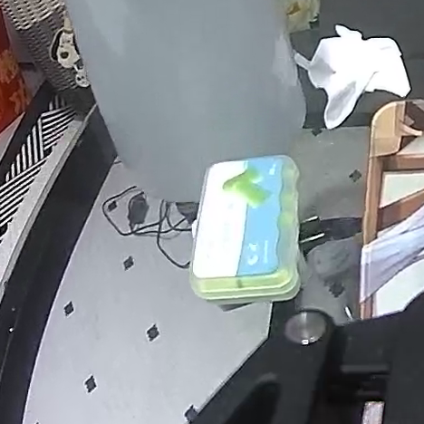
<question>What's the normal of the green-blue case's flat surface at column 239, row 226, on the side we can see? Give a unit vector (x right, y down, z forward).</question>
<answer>(-0.34, -0.66, -0.67)</answer>
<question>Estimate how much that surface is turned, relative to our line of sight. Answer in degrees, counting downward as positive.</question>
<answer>-42</answer>
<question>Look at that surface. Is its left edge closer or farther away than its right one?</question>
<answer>farther away</answer>
